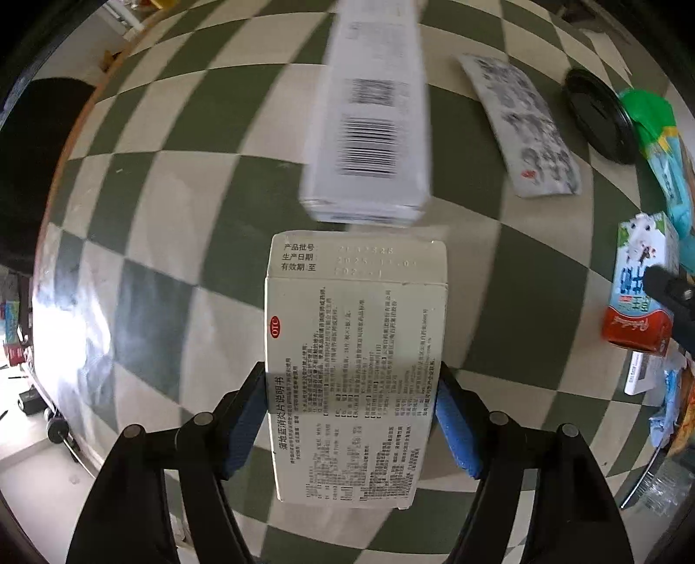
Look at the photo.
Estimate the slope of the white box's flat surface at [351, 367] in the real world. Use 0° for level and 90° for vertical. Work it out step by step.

Normal (right, down, forward): x=-0.06, y=-0.02, z=-1.00
Up: x=-0.09, y=-0.01, z=-1.00
Result: 1 degree

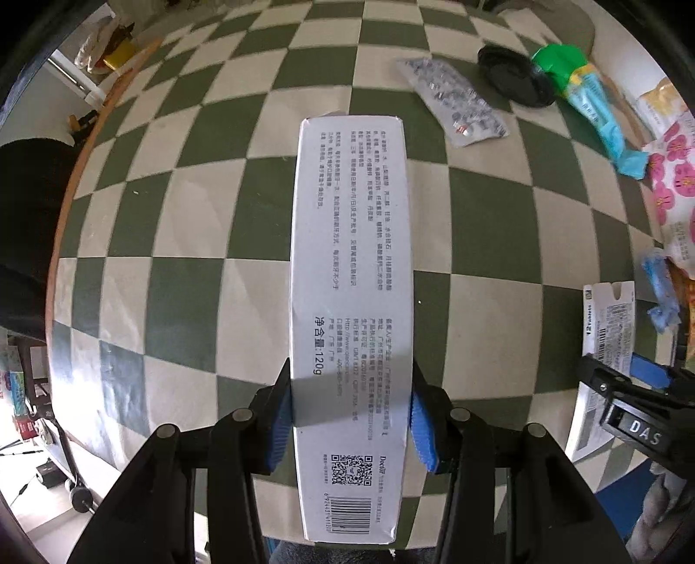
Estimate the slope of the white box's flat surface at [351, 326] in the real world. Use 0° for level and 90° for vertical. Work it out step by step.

Normal (right, down, forward): x=-0.09, y=-0.13, z=-0.99
Up: x=-0.04, y=-0.13, z=-0.99
Result: 3 degrees

